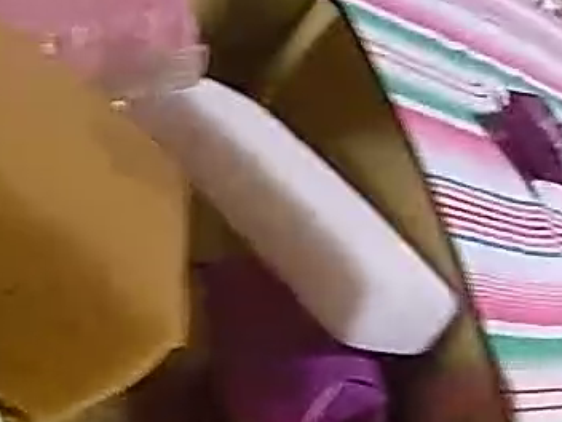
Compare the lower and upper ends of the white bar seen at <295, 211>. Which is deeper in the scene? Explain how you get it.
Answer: Ends: upper <151, 73>; lower <427, 356>
Axis, lower to upper (right, down, forward): [-0.72, -0.66, 0.21]
Result: the upper end
